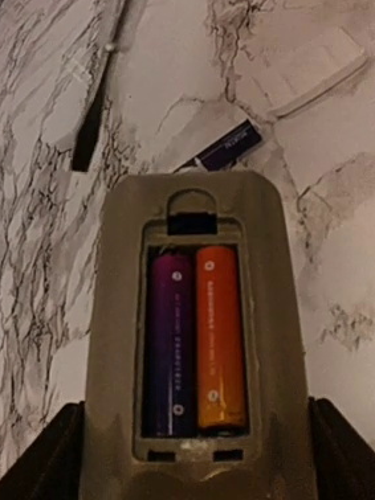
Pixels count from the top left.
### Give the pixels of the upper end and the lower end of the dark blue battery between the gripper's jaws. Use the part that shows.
(171, 254) and (169, 437)

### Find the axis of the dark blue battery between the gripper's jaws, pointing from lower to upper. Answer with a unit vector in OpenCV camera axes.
(-0.01, -0.86, 0.51)

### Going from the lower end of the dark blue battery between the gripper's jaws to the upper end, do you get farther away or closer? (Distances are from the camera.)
Farther away

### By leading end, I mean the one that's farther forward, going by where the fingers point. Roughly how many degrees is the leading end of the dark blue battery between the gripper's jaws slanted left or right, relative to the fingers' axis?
0°

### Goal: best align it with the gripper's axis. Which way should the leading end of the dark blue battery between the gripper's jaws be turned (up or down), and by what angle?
Turn it down by 28°

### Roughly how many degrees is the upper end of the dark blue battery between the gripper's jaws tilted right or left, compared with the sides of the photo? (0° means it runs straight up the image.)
Right by 1°

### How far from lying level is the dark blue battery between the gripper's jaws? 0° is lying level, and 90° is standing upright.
2°

